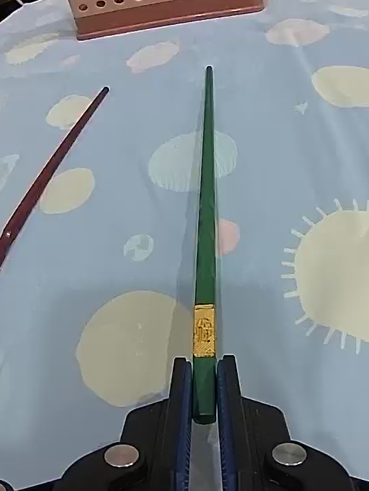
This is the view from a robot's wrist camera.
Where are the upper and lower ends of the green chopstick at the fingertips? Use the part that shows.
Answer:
(209, 66) and (203, 424)
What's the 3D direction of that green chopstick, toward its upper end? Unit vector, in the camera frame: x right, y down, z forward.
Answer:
(0.05, -0.72, 0.70)
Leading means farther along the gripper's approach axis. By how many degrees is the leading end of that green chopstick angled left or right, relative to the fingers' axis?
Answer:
1 degree right
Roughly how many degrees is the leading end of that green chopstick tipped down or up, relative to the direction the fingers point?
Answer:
34 degrees up
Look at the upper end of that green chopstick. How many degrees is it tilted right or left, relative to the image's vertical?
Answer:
1 degree right
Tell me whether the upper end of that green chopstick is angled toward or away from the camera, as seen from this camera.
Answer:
Away from the camera
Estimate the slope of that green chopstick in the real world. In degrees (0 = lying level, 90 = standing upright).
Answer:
5 degrees
